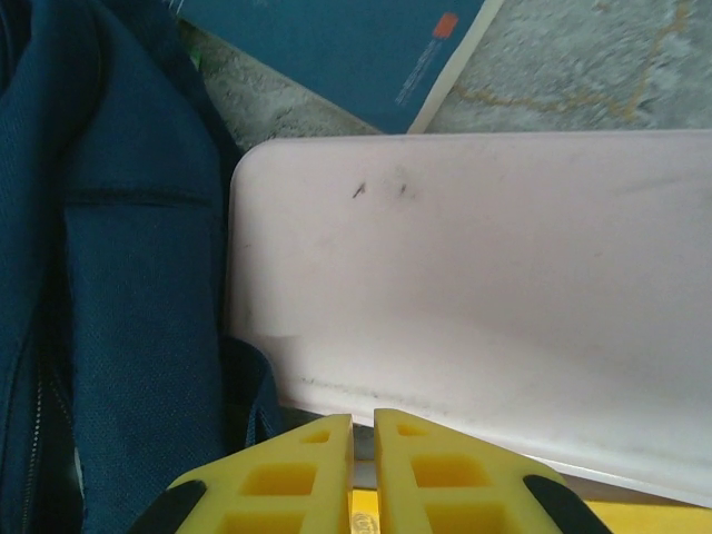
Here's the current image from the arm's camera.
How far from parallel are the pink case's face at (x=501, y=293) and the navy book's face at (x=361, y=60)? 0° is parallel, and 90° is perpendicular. 4°.
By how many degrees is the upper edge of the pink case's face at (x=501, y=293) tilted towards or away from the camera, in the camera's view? 3° towards.
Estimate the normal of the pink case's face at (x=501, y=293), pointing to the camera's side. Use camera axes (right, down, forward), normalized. (-0.38, 0.00, -0.93)
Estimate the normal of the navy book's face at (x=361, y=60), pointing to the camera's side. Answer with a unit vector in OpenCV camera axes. (-0.42, 0.04, -0.91)
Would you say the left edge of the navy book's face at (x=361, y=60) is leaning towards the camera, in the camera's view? No.
